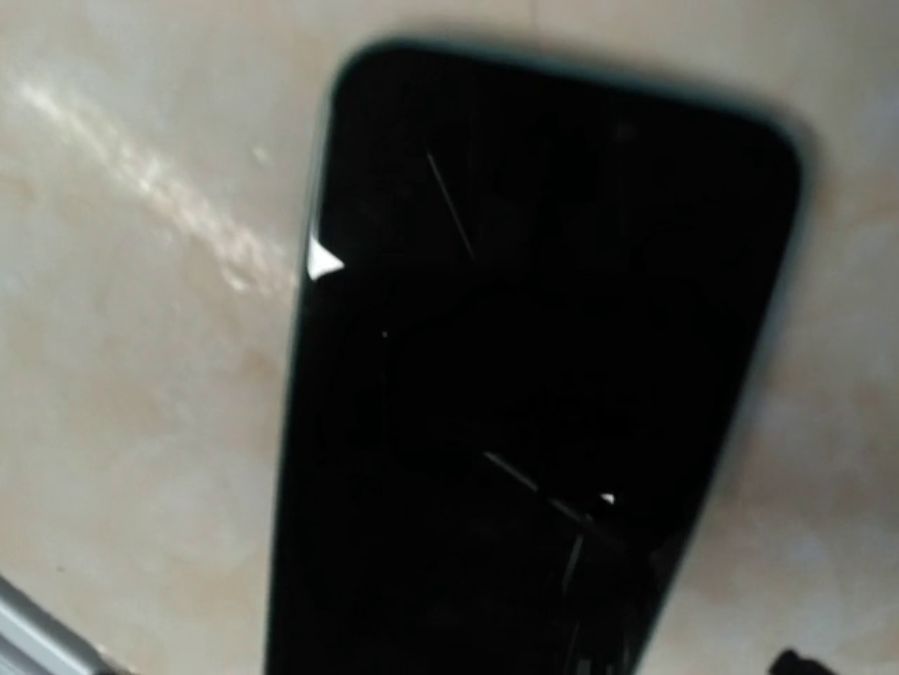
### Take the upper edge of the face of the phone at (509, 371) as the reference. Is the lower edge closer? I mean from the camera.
No.

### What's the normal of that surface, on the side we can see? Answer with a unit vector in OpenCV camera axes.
[-0.12, 0.28, -0.95]

